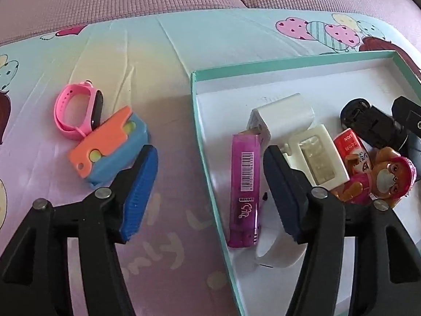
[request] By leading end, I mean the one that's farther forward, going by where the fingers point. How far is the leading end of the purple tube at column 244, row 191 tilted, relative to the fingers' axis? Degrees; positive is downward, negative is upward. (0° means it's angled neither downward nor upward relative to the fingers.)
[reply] -58
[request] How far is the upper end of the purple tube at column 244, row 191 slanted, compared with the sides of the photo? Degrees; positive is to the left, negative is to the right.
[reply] -1
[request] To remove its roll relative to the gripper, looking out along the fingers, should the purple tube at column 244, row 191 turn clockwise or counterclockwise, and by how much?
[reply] Turn it 1° CCW
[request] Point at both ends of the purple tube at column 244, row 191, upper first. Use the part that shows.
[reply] column 244, row 134 and column 242, row 247
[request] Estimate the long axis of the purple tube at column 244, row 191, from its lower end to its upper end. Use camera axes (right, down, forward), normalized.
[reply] x=0.01, y=-1.00, z=0.00
